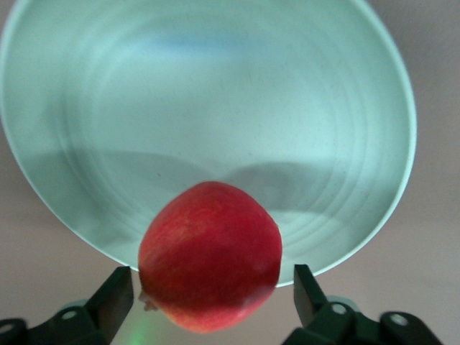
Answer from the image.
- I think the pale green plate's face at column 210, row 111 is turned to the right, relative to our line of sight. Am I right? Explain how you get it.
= Normal (right, down, forward): (-0.11, 0.56, -0.82)
Result: No
